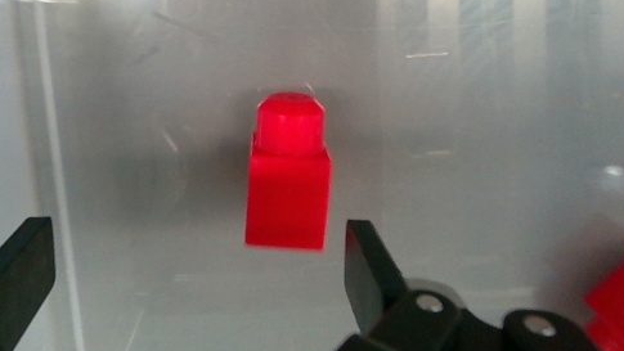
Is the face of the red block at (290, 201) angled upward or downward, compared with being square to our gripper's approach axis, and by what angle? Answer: 1 deg downward
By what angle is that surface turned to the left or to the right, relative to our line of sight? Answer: 3 deg to the right
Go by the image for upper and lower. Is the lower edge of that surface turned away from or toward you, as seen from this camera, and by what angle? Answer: 22 deg away from me
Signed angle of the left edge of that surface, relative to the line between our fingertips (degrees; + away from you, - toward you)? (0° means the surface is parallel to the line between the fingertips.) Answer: 4
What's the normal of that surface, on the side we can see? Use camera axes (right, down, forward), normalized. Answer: (0.09, 0.33, -0.94)
